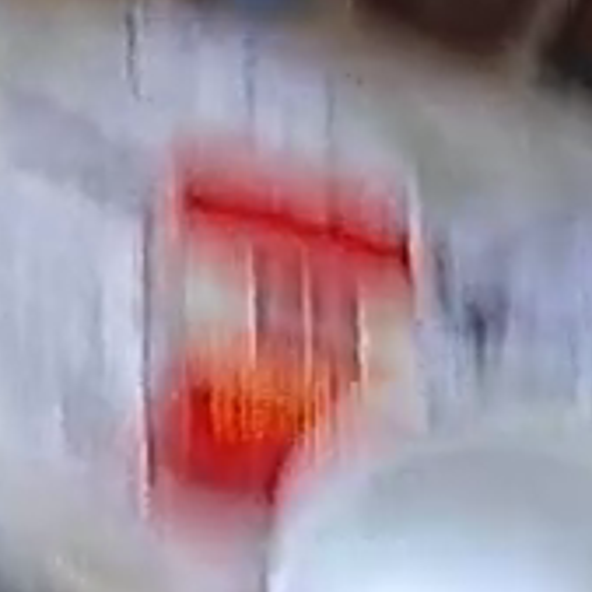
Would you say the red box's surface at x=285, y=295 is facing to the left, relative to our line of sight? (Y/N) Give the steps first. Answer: Normal (right, down, forward): [0.35, -0.70, -0.62]
Result: N
